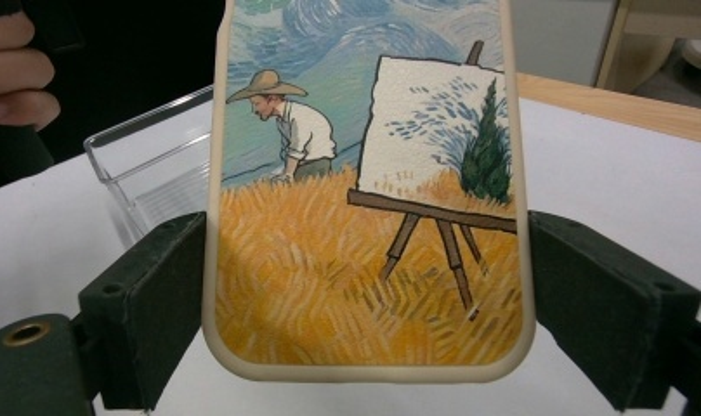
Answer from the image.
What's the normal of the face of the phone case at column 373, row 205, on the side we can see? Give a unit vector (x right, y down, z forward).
x=0.06, y=-0.13, z=-0.99
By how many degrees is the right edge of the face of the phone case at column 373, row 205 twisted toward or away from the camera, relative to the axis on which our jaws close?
0°
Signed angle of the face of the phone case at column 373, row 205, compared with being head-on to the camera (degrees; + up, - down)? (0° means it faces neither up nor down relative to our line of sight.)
8
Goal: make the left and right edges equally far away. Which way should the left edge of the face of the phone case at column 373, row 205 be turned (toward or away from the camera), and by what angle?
turn it away from the camera by 7°
